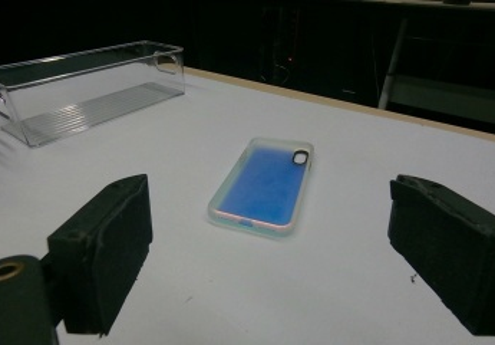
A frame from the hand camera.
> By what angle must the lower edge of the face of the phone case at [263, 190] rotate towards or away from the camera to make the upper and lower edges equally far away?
turn it away from the camera by 54°
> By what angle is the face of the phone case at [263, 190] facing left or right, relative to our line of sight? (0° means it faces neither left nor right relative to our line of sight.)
right by 5°
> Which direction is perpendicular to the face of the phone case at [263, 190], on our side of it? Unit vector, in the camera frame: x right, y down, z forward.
[0.02, -0.84, -0.54]
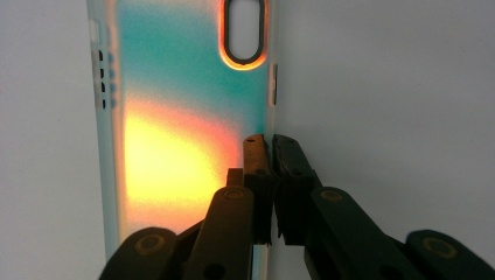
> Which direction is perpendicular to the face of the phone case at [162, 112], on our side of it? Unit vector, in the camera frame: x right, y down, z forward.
[-0.09, 0.18, -0.98]
